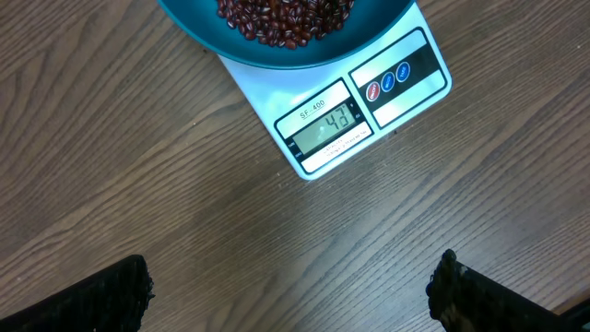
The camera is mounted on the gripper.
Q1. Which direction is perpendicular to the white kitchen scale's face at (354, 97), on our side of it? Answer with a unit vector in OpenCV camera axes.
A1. [0.07, 0.27, -0.96]

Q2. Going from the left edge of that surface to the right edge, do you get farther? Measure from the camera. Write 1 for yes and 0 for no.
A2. 1

